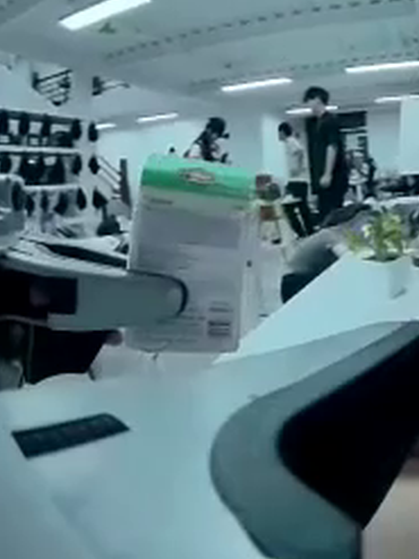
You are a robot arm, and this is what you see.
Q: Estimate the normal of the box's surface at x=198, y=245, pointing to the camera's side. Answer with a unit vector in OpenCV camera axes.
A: (0.11, 0.20, -0.97)
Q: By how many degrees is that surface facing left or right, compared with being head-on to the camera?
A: right by 4 deg
